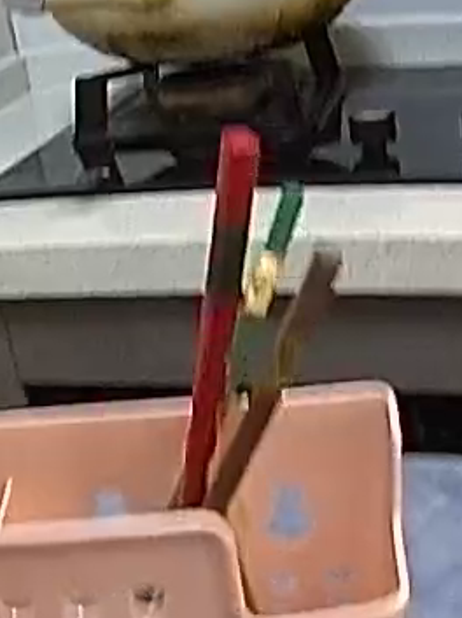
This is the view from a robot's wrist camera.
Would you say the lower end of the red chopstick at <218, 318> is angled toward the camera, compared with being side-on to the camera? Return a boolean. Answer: false
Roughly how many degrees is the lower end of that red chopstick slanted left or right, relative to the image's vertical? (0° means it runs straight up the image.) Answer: 8° left
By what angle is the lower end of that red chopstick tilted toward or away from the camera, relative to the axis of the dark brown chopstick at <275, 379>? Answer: 8° away
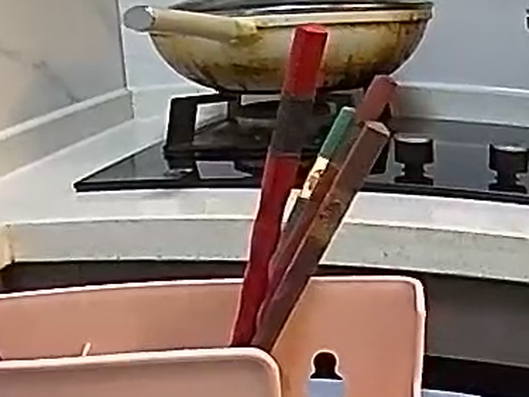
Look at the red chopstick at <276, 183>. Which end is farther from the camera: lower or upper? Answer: lower
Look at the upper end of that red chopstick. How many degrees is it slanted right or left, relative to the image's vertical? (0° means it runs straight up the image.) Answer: 13° right
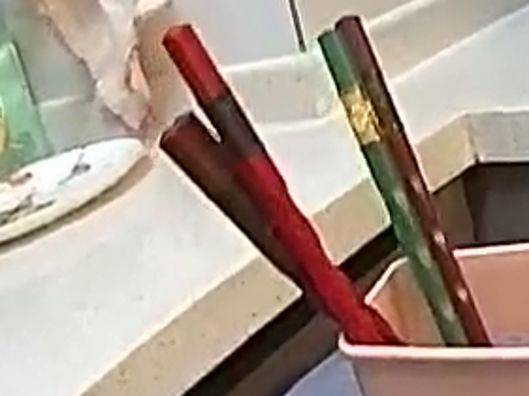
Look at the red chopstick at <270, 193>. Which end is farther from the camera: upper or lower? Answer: lower
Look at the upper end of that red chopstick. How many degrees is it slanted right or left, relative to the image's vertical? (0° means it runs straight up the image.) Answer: 31° left
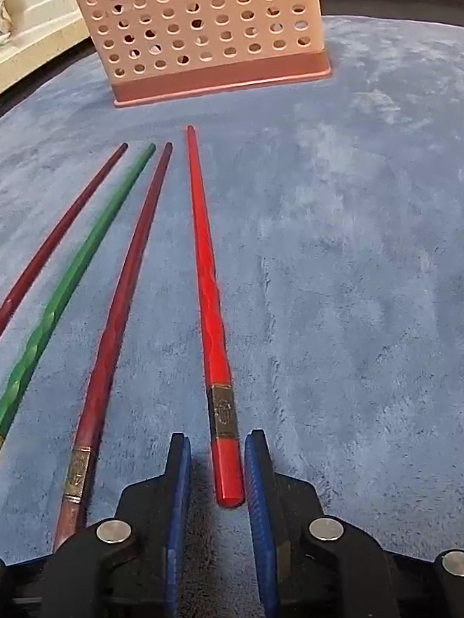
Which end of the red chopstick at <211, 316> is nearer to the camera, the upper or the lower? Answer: lower
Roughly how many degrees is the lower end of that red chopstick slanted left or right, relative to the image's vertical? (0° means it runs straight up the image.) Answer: 6° right
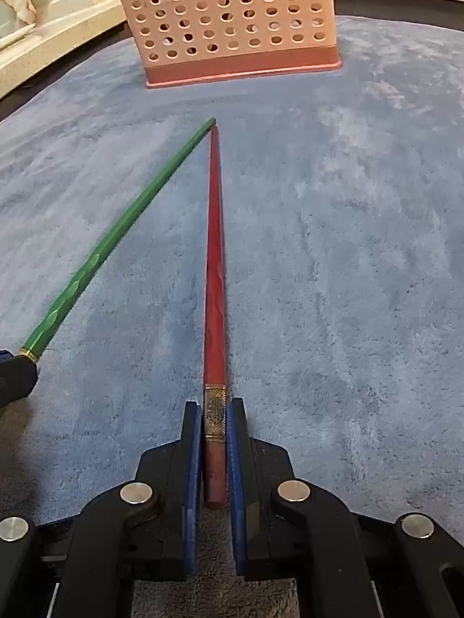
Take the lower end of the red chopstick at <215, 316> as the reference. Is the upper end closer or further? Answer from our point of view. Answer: further
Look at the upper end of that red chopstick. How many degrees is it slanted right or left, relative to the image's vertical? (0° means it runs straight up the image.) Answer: 0°
